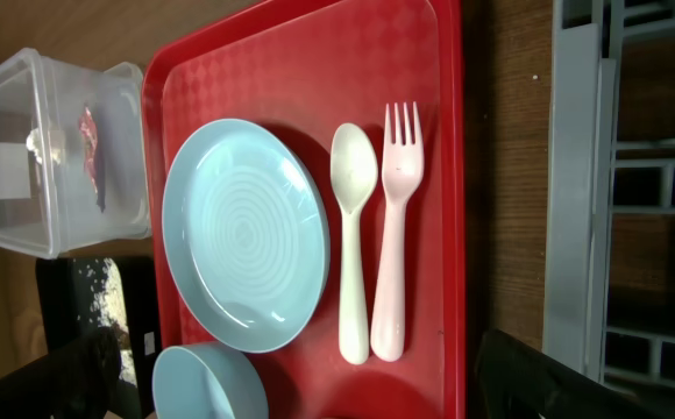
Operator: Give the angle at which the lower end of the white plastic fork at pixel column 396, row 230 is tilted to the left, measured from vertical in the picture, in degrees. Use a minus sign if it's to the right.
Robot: 6
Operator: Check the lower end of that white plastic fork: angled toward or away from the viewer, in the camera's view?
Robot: Away
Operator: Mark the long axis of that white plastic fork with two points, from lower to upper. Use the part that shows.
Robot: column 382, row 360 and column 409, row 102
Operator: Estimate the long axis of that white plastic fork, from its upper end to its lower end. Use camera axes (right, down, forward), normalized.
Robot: x=-0.07, y=0.98, z=0.16
